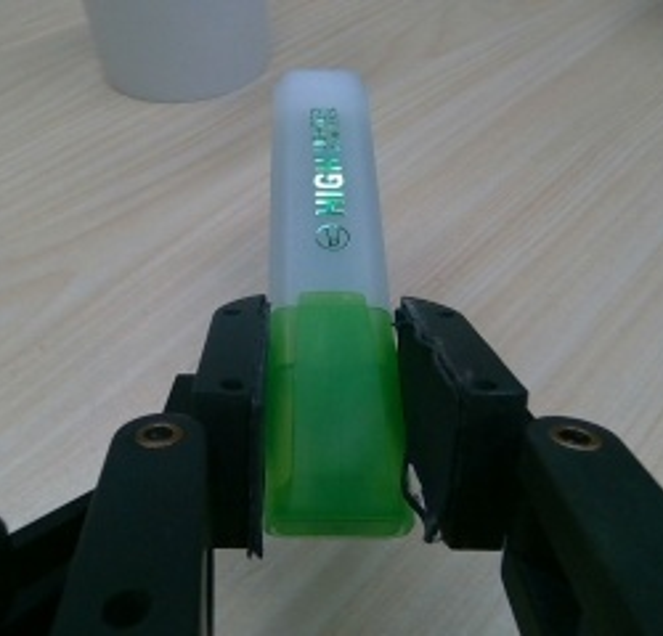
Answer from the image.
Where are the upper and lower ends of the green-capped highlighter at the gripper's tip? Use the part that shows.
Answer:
(325,70) and (341,536)
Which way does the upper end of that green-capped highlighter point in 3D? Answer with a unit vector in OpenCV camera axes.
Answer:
x=-0.03, y=-0.85, z=0.52
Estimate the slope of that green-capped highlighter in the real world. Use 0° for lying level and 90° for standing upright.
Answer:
8°
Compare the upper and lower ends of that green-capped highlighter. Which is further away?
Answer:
the upper end
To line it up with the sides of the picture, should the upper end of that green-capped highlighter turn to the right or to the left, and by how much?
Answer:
turn it to the right by 2°
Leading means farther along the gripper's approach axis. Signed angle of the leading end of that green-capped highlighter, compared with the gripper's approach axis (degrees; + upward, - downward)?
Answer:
41
